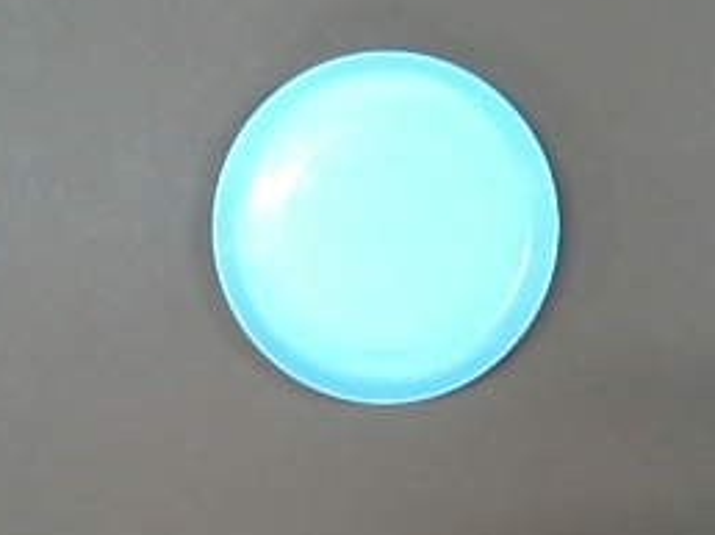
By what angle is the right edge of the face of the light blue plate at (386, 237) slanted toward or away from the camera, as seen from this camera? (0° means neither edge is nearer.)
1° toward
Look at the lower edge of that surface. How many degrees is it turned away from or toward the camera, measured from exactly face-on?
1° away
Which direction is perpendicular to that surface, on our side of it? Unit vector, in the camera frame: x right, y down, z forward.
(-0.05, 0.04, -1.00)
